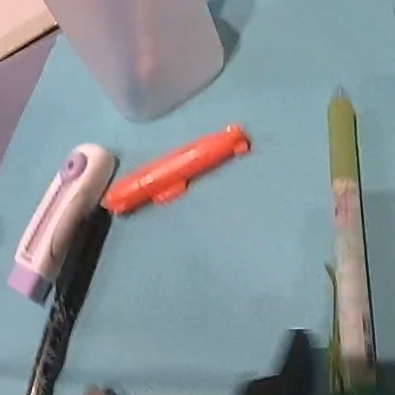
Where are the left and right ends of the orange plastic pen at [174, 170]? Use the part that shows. [104, 210] and [246, 133]
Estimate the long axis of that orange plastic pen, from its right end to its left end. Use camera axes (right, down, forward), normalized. (-0.88, 0.45, 0.15)
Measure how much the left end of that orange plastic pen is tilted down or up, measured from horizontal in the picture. 29 degrees down.
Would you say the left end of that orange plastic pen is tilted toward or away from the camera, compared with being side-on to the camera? Away.
